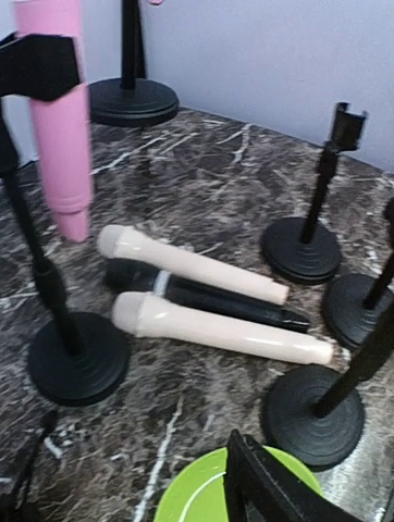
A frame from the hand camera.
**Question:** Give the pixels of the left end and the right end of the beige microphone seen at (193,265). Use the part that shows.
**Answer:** (99,234) and (286,297)

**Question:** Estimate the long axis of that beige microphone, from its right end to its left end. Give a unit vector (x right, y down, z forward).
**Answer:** [-0.95, -0.31, 0.10]

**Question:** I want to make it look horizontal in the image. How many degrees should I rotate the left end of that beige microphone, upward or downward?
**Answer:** Turn it 19 deg down

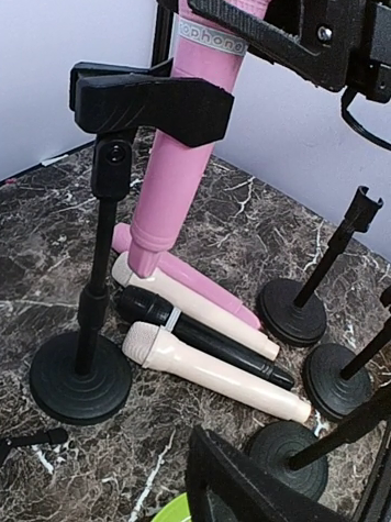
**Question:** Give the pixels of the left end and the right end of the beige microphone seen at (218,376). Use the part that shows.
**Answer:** (127,334) and (309,416)

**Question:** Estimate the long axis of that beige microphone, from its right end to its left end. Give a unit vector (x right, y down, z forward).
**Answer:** [-0.91, -0.40, -0.12]

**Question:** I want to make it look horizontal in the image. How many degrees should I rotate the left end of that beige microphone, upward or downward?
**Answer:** Turn it 24 deg down

